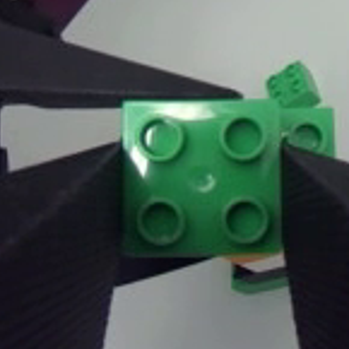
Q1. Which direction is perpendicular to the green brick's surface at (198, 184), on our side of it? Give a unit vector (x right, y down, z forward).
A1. x=-0.04, y=0.07, z=-1.00

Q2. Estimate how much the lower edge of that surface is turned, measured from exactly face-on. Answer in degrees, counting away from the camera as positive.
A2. 5

